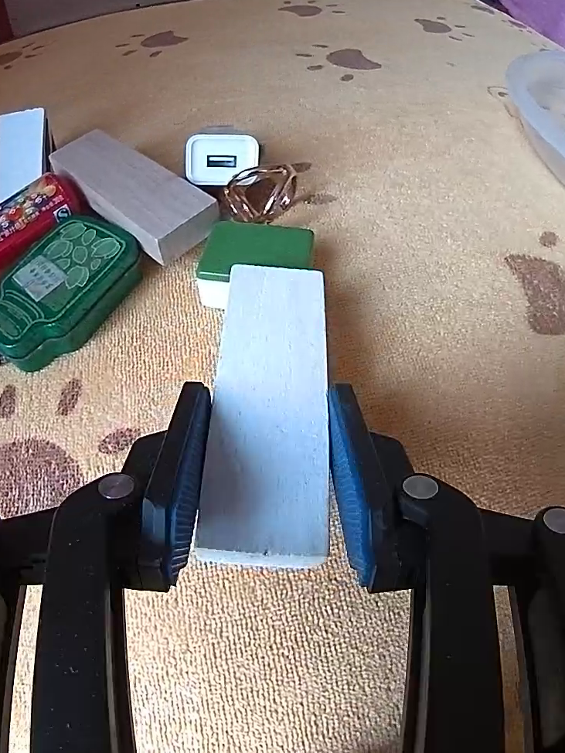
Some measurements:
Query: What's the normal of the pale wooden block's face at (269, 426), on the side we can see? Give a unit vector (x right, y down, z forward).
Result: [0.07, -0.56, -0.82]
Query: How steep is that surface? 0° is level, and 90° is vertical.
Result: 6 deg
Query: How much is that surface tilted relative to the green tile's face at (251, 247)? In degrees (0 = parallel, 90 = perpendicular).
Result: 5 deg
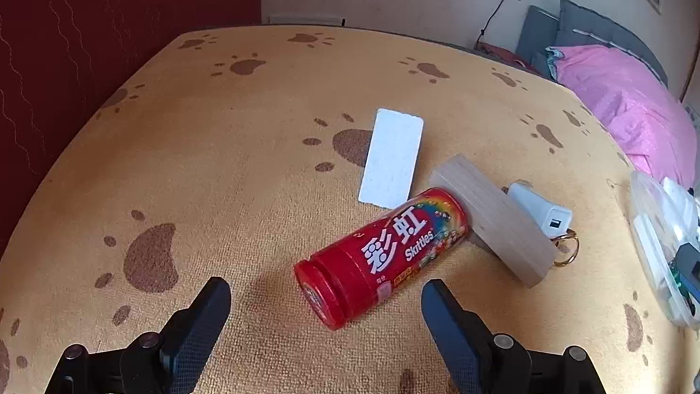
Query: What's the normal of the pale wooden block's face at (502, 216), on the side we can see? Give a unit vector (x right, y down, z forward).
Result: [0.14, -0.62, -0.77]
